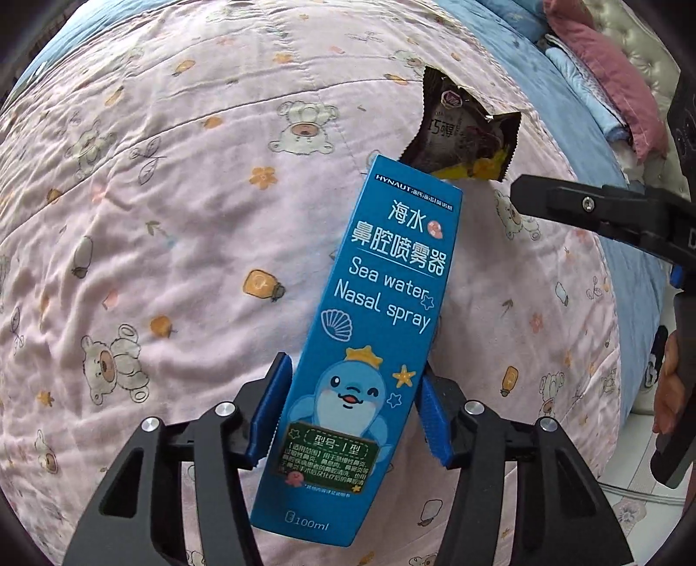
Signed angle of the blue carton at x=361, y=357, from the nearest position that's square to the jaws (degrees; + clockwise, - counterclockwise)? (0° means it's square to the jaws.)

20

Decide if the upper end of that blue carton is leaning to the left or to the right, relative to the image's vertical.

to the right

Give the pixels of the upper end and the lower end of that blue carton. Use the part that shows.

x=417, y=165 and x=295, y=542

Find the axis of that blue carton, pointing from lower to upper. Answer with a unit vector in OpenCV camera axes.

[0.31, -0.91, 0.27]

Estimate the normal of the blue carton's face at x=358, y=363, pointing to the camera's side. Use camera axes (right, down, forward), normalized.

[0.13, -0.24, -0.96]

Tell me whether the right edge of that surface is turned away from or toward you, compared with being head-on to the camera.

away from me

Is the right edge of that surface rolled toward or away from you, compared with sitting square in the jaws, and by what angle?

7 degrees away from me

